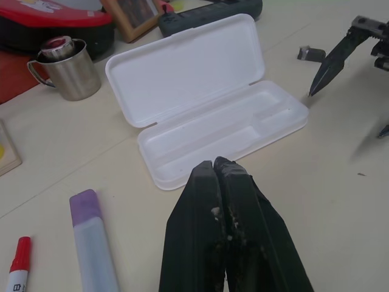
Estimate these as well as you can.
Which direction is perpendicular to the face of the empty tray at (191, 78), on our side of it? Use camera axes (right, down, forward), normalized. (0.32, 0.27, -0.91)
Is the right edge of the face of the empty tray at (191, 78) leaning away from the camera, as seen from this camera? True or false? true
